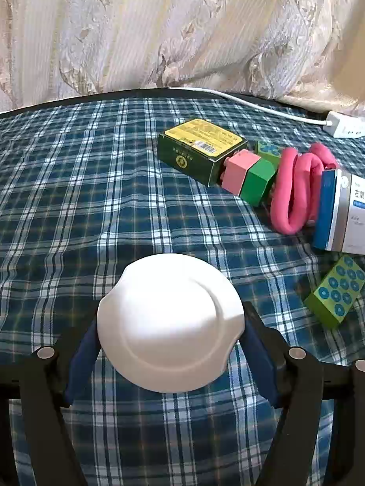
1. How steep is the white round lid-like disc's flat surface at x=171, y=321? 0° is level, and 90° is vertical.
6 deg
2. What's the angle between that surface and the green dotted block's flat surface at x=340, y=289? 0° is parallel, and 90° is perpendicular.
6 deg
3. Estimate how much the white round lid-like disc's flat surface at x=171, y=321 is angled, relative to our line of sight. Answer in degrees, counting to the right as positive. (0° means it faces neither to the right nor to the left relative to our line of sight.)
2
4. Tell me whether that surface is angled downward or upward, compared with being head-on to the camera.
up
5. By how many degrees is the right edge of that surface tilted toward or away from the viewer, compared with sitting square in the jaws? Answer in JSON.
{"direction": "away", "degrees": 1}
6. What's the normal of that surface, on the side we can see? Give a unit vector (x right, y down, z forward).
x=0.07, y=-0.51, z=-0.85
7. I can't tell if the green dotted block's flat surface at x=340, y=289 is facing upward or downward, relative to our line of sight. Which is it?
up
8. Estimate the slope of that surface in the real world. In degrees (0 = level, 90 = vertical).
2 deg
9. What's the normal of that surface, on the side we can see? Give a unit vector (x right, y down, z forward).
x=0.07, y=-0.60, z=-0.79
